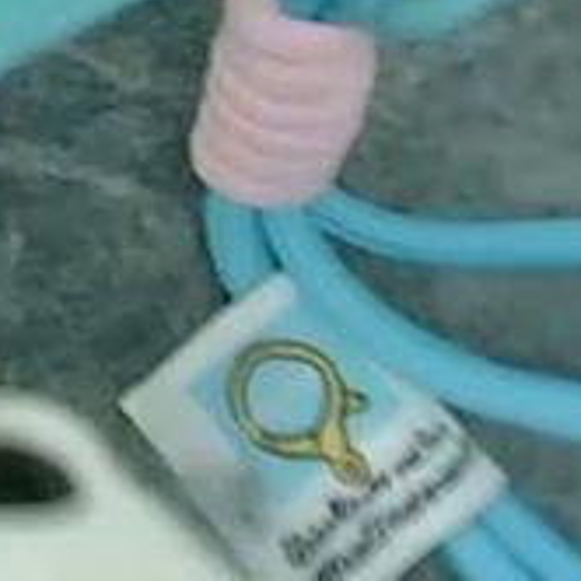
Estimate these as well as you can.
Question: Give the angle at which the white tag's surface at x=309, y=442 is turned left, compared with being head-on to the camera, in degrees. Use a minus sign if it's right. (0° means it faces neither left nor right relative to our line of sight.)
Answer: -12

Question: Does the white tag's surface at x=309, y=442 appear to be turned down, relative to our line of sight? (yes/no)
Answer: No.

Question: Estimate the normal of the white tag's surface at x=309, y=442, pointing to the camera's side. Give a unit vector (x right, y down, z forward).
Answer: (0.19, -0.33, -0.92)

